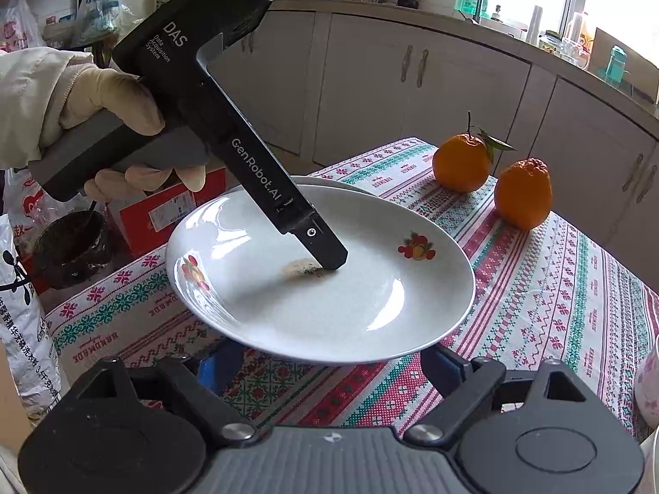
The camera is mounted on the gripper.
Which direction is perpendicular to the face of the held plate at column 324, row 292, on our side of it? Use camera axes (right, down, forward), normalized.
[0.08, -0.79, -0.61]

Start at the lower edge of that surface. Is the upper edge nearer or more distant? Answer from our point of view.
more distant

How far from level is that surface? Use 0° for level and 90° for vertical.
5 degrees

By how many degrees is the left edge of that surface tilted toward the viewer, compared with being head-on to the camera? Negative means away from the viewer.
5

